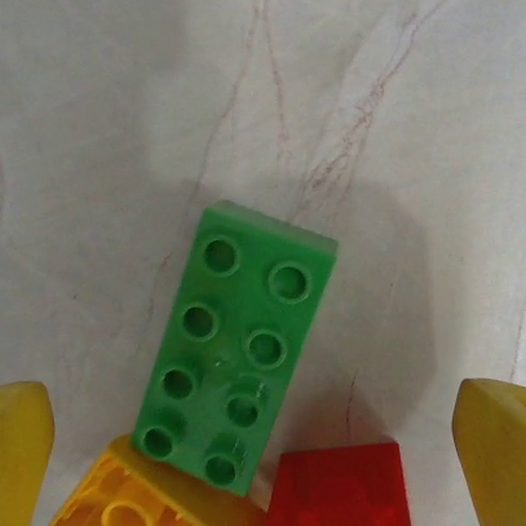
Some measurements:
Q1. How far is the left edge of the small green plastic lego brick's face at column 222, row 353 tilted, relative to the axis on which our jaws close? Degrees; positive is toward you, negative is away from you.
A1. -9

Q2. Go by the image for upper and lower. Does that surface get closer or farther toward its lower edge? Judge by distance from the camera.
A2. Farther

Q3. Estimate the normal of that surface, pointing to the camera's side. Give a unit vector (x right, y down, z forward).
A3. [-0.13, 0.28, -0.95]

